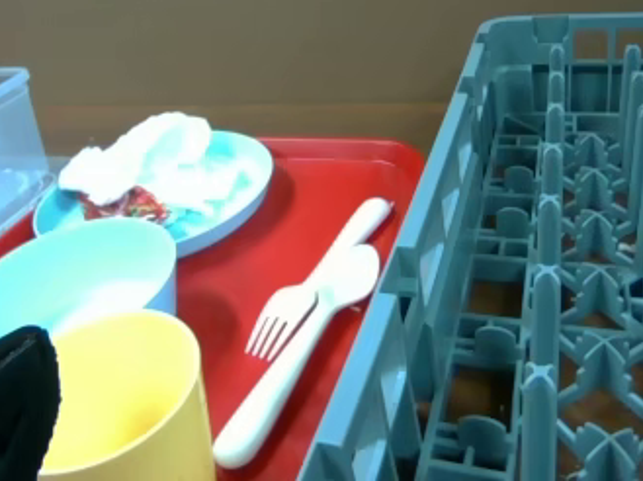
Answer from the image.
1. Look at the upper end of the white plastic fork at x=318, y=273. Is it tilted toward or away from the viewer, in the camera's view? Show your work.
Ends: upper x=383, y=197; lower x=248, y=354
Axis, lower to upper (right, down, forward): x=0.51, y=-0.55, z=0.67
Result: Away.
